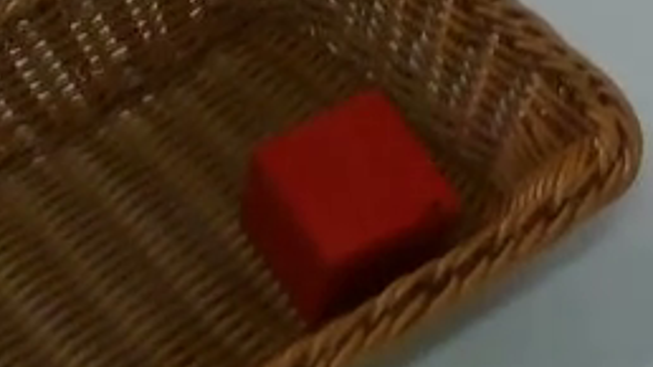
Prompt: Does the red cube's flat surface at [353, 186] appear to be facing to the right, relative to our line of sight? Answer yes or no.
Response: yes

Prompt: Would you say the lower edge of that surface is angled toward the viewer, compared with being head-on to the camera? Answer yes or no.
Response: yes

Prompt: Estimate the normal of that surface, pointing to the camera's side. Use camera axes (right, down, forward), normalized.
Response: x=0.10, y=-0.55, z=-0.83

